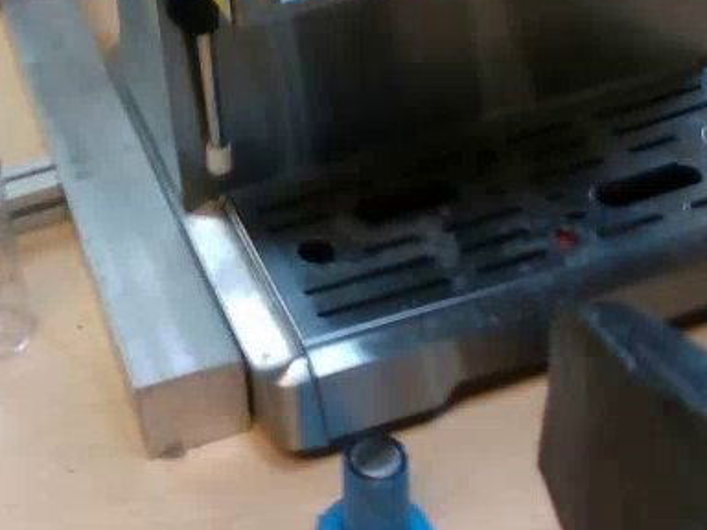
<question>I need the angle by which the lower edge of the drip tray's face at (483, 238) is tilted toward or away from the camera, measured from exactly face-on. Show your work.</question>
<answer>Normal (right, down, forward): [0.00, -0.71, -0.71]
Result: Toward the camera by 47°.</answer>
